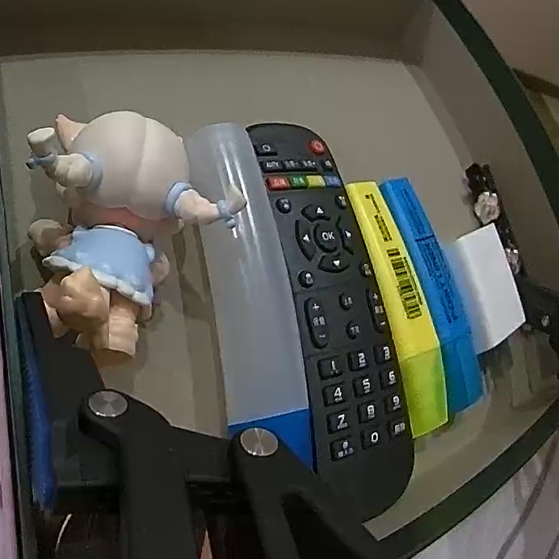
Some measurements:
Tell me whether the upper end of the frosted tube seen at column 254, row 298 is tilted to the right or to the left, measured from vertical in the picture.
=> left
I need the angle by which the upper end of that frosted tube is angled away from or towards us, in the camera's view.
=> away by 17°
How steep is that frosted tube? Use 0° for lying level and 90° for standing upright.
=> 1°
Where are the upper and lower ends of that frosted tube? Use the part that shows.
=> column 216, row 123 and column 269, row 476
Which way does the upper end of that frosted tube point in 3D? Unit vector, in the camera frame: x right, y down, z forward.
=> [-0.21, -0.94, 0.29]
